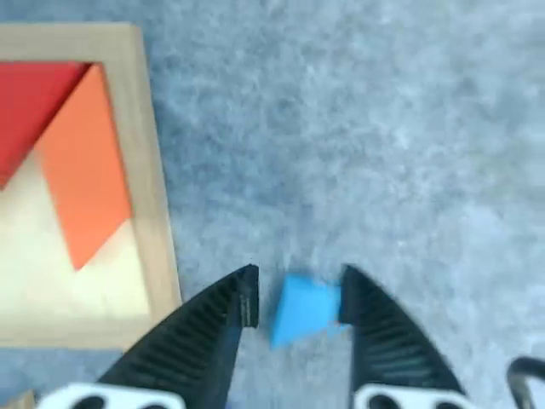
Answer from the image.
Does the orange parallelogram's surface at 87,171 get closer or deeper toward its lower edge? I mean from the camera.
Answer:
deeper
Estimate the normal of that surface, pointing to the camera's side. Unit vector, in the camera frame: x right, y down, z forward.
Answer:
x=-0.01, y=0.44, z=-0.90
